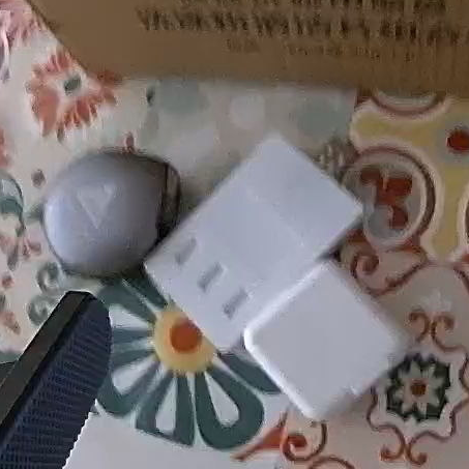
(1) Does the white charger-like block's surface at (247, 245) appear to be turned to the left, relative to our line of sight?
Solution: yes
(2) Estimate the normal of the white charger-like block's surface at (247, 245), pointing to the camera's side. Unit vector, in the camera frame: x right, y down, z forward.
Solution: x=-0.26, y=-0.26, z=-0.93
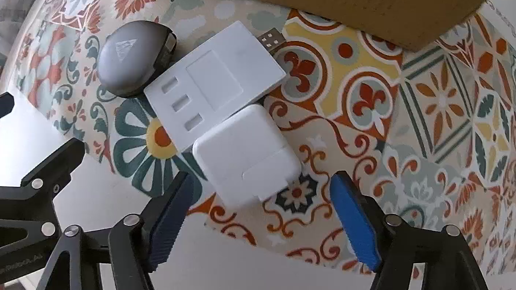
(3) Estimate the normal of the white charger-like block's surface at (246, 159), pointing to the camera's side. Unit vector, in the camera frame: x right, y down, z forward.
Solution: x=-0.06, y=-0.02, z=-1.00
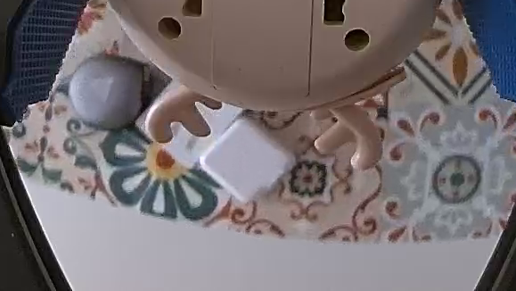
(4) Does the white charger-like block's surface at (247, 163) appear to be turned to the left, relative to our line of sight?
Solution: yes
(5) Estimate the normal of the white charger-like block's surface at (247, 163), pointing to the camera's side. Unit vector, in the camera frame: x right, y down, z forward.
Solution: x=-0.19, y=0.01, z=-0.98
